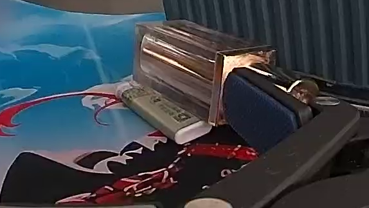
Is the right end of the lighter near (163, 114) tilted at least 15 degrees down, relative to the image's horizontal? Yep.
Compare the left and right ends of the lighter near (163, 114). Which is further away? Left.
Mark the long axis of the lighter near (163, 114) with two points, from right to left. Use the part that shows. (204, 140) and (123, 87)
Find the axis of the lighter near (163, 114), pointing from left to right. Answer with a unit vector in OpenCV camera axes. [0.57, 0.33, -0.76]
